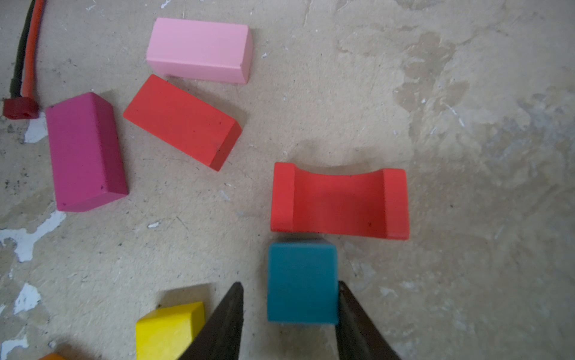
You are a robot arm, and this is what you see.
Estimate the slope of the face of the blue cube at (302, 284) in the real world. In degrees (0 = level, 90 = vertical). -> 2°.
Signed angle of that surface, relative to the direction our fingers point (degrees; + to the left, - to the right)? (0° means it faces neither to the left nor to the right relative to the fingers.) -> 5
